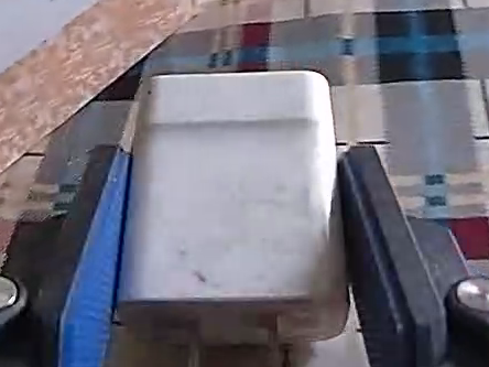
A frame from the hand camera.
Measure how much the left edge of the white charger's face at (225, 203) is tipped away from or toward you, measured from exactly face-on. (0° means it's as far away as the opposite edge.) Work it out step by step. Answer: Normal (right, down, forward): x=-0.03, y=-0.51, z=-0.86
Result: away from me by 3 degrees
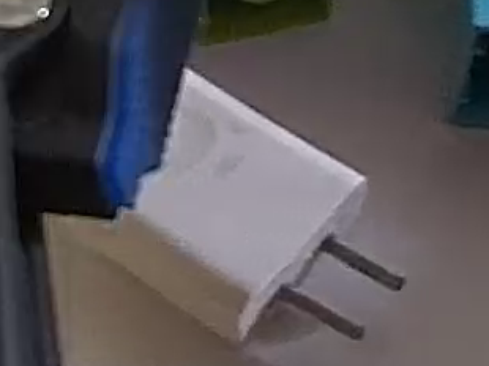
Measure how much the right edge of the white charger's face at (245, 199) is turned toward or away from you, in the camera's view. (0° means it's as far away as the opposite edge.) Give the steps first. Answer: Normal (right, down, forward): x=0.01, y=-0.51, z=-0.86
Result: away from me by 1 degree
